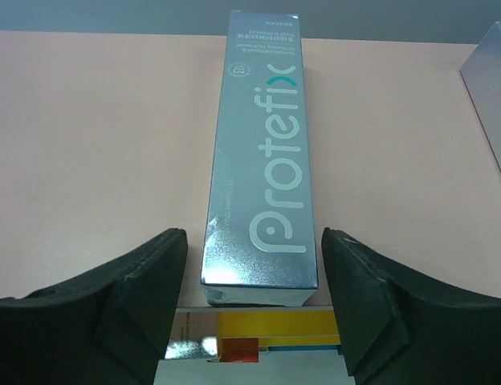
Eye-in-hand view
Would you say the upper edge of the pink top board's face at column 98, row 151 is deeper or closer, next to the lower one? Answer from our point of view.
deeper
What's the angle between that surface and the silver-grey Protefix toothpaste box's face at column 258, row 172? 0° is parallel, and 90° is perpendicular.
2 deg
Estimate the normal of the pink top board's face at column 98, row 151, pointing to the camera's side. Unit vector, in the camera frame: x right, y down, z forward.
x=0.04, y=-0.48, z=-0.88
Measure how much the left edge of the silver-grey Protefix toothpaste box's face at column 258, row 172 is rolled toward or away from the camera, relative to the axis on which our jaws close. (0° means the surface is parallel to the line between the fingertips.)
2 deg toward
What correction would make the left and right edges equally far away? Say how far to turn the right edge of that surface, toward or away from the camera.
turn it 4 deg toward the camera
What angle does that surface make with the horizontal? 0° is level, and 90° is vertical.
1 deg
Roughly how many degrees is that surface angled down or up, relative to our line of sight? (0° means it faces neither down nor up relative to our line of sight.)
34 deg up
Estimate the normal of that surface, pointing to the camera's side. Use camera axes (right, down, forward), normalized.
x=0.04, y=-0.51, z=-0.86
